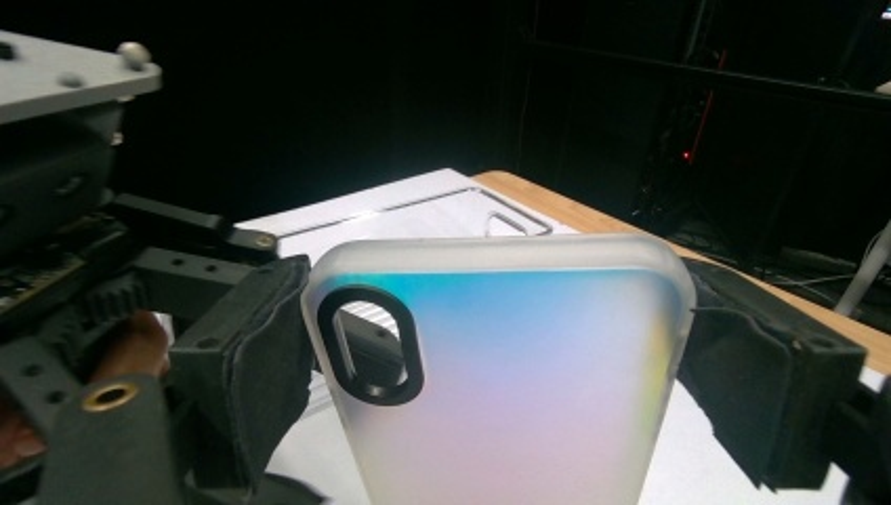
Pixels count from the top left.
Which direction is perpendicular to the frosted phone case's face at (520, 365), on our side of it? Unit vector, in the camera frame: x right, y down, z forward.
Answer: (-0.06, 0.48, -0.87)
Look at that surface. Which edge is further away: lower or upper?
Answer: lower
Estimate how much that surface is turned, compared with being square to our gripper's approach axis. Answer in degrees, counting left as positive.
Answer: 4
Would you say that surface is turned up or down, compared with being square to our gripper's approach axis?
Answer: down
